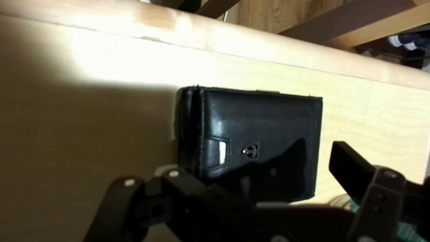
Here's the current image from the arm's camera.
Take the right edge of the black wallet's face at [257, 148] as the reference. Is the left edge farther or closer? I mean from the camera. closer
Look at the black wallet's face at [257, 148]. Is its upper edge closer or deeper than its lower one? closer
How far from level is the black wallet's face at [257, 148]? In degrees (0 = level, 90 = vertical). 2 degrees
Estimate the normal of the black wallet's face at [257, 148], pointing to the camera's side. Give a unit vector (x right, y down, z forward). [0.45, 0.11, -0.89]
